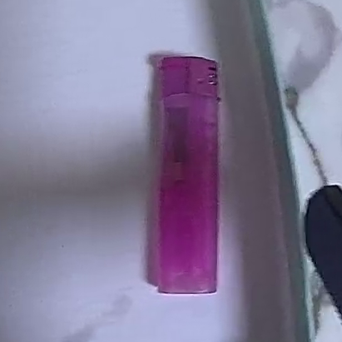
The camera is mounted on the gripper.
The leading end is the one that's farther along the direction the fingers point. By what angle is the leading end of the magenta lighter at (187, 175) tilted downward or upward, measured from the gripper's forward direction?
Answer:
53 deg up.
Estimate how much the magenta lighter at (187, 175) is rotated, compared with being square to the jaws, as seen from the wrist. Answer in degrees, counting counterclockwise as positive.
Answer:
-3
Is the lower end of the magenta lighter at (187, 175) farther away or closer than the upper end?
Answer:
Closer.
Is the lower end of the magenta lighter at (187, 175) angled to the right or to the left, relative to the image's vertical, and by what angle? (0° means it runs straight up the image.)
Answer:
1 deg left.
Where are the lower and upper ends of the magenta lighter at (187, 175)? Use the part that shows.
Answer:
(184, 293) and (188, 56)
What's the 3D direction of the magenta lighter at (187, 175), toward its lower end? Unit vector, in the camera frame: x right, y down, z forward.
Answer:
[-0.02, 0.99, -0.15]
